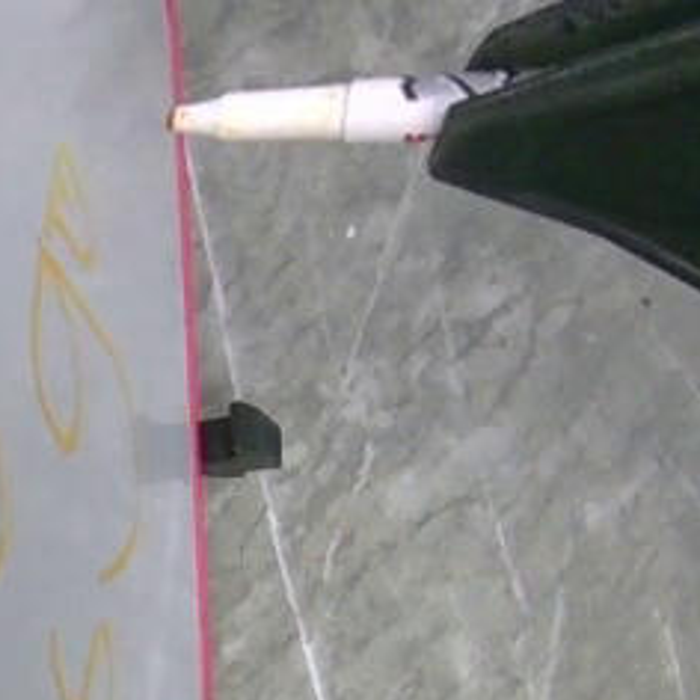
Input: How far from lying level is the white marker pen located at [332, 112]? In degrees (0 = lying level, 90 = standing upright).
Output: 45°.
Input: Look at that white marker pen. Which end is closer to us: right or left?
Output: Right.
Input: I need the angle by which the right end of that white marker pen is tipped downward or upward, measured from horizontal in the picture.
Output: Up by 4°.
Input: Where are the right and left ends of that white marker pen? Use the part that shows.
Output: [508, 98] and [170, 124]
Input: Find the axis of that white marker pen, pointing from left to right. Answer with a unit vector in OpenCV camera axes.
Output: [0.96, 0.08, -0.27]
